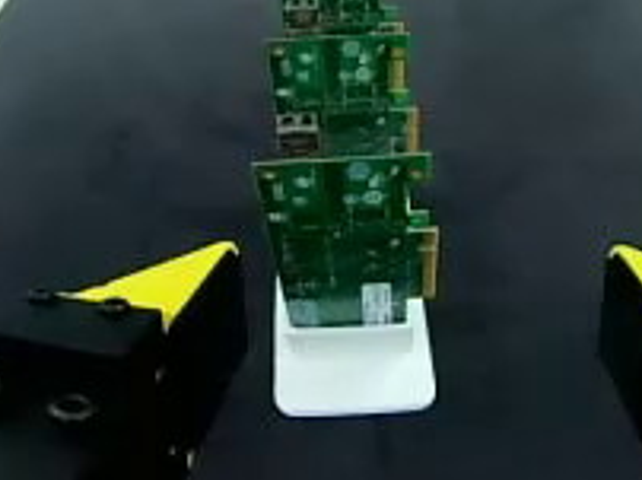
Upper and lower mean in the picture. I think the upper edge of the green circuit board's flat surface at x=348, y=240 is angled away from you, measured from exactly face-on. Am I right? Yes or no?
no
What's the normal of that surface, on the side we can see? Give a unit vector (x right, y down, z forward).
[0.03, 0.78, -0.63]
